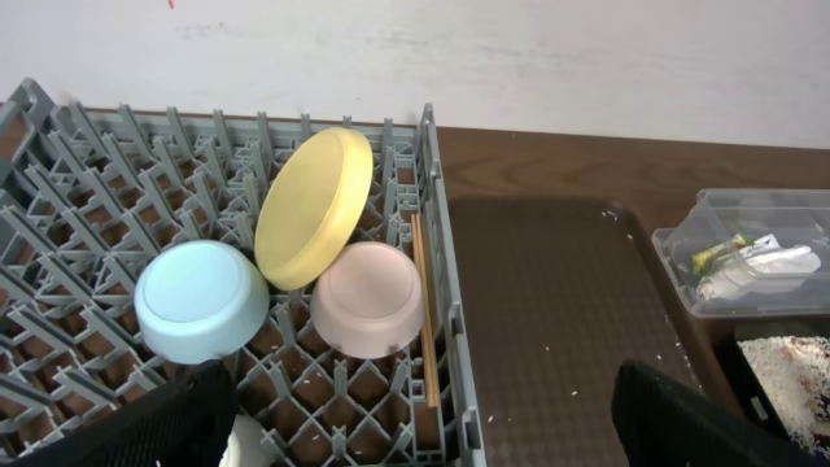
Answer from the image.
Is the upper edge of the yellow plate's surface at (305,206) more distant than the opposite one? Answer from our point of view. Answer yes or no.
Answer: yes
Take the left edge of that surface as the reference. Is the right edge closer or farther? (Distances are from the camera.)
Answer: closer
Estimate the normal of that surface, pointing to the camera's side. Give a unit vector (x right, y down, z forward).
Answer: (-0.67, -0.37, -0.64)
